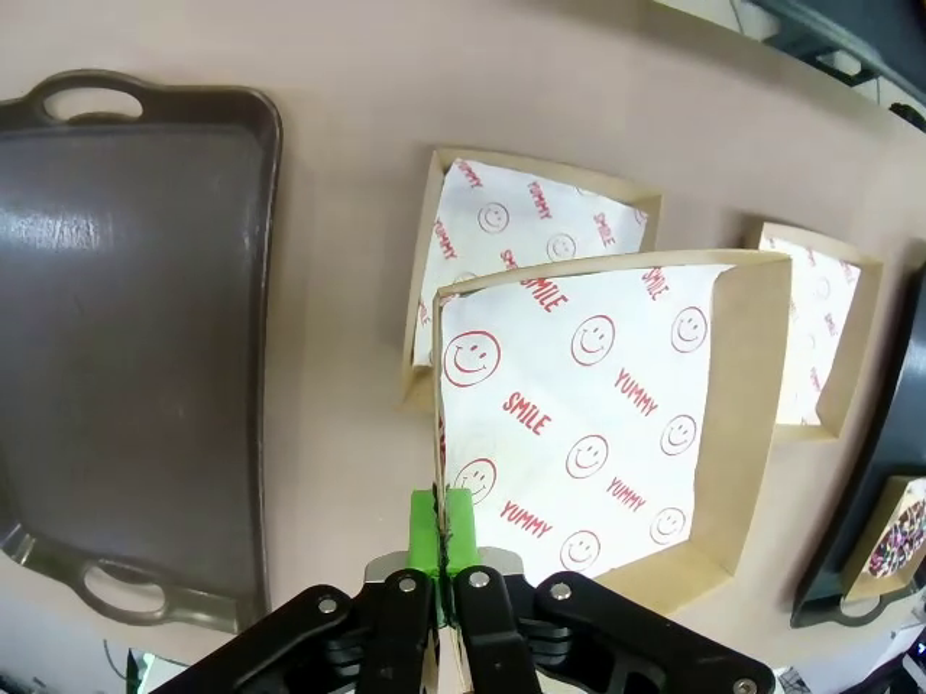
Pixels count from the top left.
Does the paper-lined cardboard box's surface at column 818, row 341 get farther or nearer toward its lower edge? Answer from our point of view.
Farther.
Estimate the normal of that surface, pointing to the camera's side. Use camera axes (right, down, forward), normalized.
x=-0.04, y=0.26, z=-0.97
